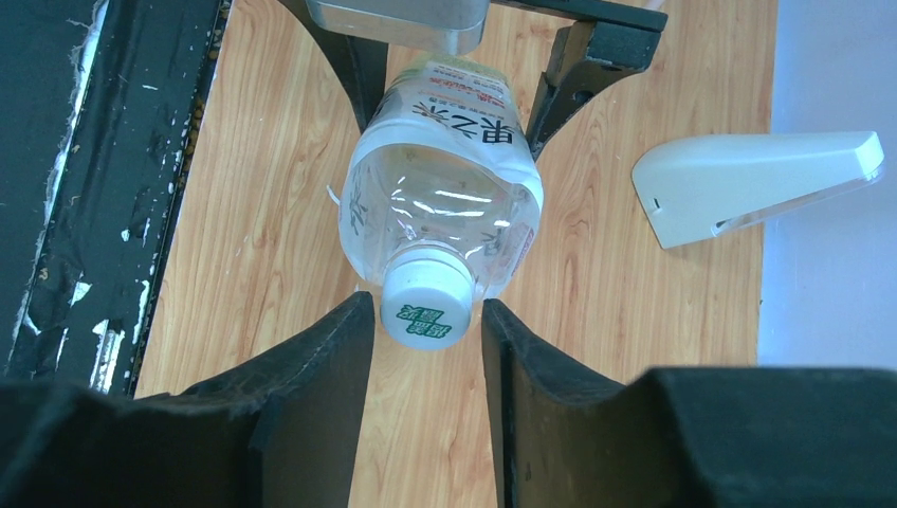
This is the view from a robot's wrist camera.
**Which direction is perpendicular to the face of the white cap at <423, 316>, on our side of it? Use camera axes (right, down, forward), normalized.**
(0.02, 0.52, -0.85)

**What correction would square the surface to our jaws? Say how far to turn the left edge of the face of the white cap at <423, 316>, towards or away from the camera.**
turn it away from the camera by 1 deg

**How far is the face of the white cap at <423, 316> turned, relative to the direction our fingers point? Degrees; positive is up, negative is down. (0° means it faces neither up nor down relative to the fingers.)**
19

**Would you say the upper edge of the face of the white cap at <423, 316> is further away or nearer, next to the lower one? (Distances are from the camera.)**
nearer

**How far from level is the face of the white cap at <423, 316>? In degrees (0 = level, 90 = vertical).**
42 deg

